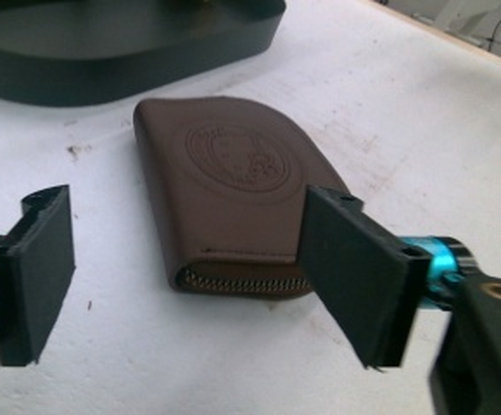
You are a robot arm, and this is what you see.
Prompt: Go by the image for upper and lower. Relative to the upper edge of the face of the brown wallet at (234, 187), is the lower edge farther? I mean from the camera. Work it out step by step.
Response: Normal (right, down, forward): x=0.33, y=-0.66, z=-0.68
Result: No.

